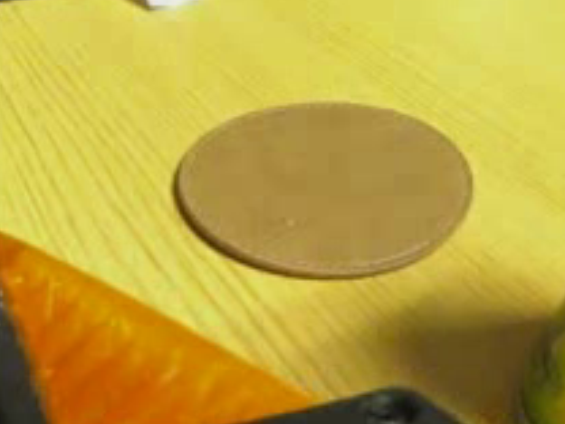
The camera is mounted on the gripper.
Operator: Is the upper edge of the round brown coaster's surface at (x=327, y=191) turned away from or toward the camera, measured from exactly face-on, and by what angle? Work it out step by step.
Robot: Normal (right, down, forward): (0.10, -0.75, -0.65)
Result: 51° away
